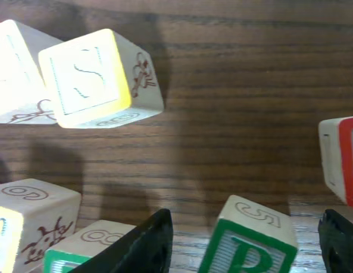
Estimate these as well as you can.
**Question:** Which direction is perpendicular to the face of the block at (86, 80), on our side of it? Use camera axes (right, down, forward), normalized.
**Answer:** (-0.34, 0.07, -0.94)

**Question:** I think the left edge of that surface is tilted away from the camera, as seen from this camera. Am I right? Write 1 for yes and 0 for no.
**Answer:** 1

